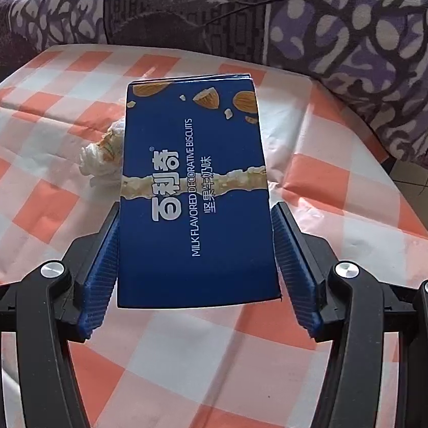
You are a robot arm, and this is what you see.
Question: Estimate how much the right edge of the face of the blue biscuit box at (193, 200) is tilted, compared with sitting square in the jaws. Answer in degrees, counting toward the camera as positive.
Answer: 1

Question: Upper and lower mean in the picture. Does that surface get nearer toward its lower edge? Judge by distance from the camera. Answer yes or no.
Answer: yes

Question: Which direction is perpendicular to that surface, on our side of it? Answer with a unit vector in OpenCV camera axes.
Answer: [0.02, -0.28, -0.96]

